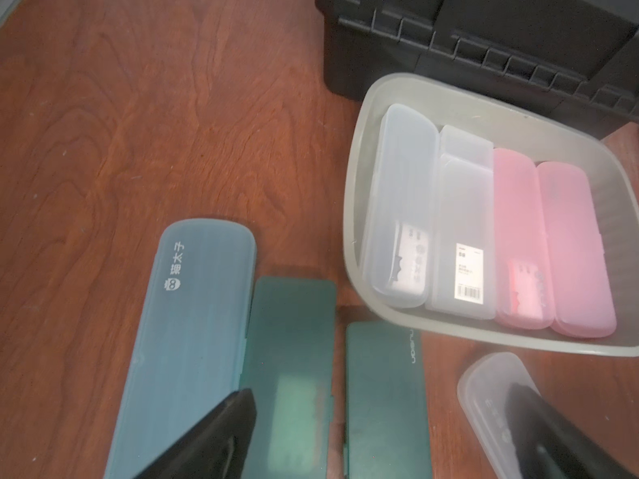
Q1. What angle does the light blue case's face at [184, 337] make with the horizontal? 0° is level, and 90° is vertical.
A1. 3°

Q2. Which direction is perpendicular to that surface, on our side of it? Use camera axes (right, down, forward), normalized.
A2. [0.08, -0.33, -0.94]

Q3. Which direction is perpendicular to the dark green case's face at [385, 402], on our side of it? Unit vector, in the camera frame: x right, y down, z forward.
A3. [0.03, -0.34, -0.94]

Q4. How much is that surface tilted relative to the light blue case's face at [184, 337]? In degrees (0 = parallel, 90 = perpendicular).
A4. 3°

